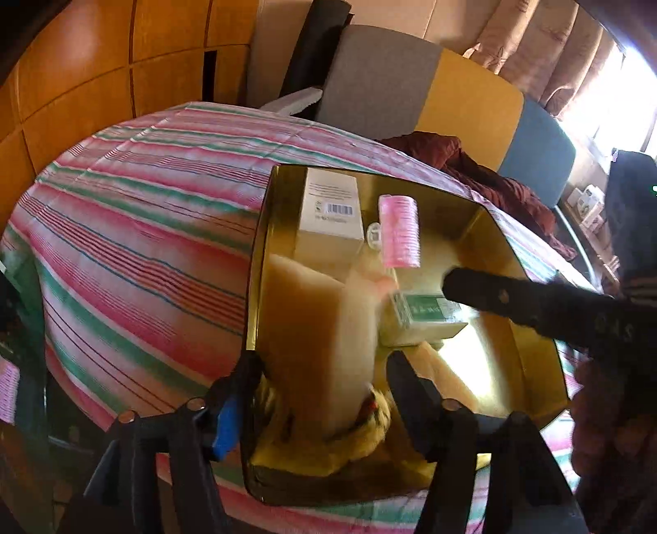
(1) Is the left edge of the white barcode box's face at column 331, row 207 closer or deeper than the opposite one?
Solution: Closer
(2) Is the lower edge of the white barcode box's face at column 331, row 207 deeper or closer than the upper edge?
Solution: Closer
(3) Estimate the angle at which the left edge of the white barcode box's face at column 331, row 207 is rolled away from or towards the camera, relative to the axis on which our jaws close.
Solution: Towards the camera by 9 degrees
